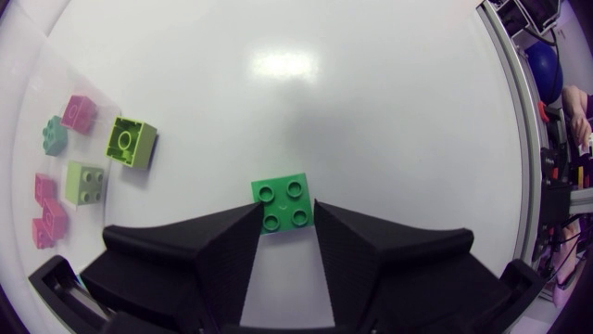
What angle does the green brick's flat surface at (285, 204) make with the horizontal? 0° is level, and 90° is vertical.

3°

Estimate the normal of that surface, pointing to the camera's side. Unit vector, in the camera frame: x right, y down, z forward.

x=0.04, y=-0.05, z=-1.00

